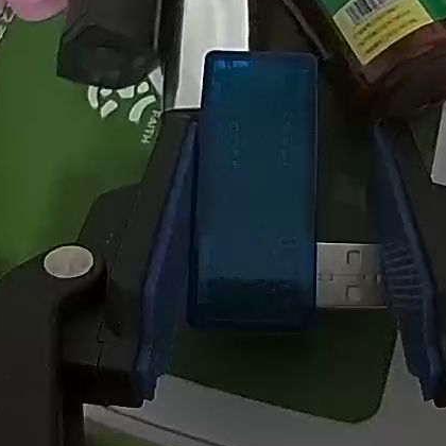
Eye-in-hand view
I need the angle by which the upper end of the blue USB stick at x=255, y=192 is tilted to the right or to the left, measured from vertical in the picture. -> 3° right
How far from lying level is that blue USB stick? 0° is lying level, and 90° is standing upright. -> 8°
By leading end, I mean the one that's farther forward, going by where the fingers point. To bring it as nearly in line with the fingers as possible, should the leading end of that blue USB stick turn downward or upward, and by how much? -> turn it 45° down
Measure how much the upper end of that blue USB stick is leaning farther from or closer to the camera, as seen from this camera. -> 11° farther
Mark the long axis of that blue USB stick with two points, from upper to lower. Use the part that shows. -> x=262, y=51 and x=249, y=333
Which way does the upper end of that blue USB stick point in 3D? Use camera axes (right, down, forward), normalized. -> (0.06, -0.99, 0.14)
